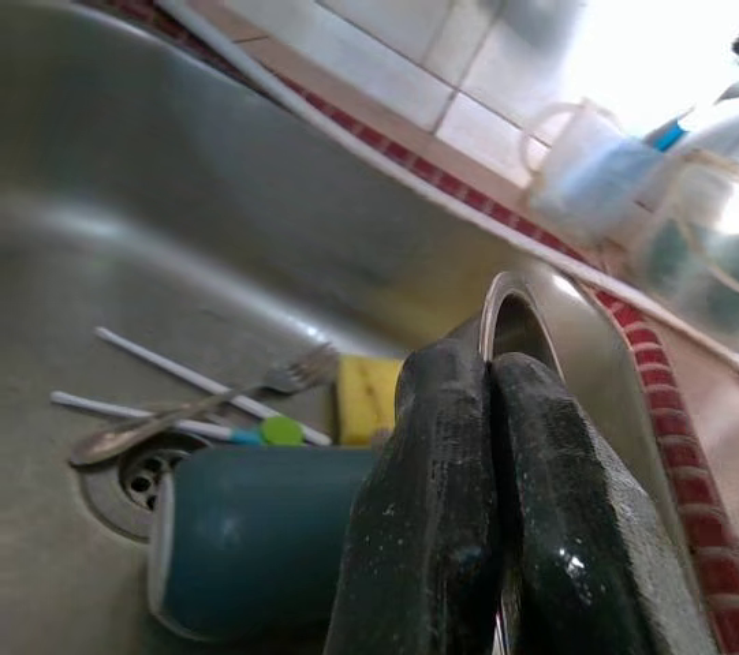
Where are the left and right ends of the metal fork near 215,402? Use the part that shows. 67,455 and 339,359
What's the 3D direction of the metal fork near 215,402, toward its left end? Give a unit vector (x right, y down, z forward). x=-0.69, y=0.22, z=-0.69
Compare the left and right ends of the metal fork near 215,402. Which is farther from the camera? right
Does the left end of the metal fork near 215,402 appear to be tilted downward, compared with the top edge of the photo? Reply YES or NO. YES
